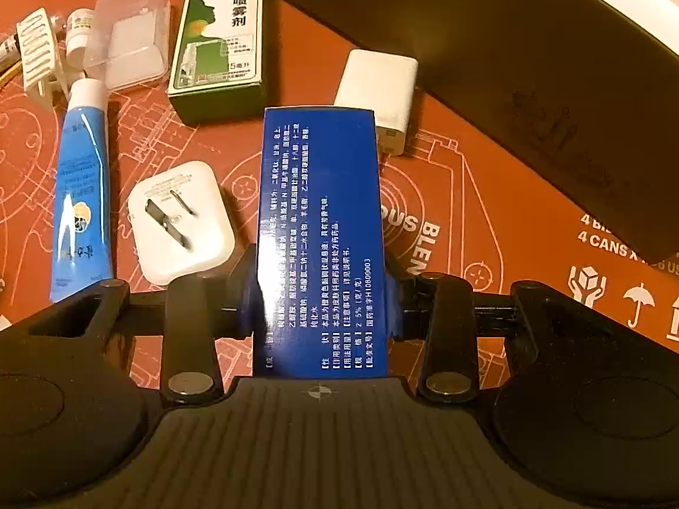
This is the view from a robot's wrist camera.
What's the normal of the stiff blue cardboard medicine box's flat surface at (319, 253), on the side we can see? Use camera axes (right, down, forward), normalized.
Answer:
(0.05, -0.29, -0.96)
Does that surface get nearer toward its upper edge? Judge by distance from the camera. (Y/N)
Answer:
N
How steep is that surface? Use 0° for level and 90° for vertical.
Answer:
6°
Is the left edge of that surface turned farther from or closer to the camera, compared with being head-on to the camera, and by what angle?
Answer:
0°
